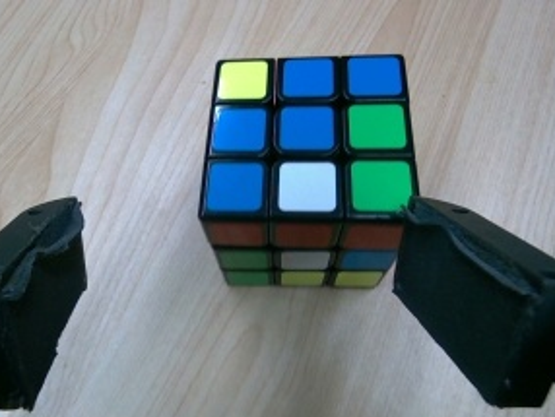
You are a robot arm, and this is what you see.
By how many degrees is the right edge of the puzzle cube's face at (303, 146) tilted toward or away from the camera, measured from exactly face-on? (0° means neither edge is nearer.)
4° away from the camera

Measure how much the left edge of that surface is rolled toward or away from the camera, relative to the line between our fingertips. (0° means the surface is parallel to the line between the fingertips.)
7° away from the camera

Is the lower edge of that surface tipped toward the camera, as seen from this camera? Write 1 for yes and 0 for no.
1

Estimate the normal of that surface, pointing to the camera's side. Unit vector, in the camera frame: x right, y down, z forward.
x=0.02, y=-0.41, z=-0.91

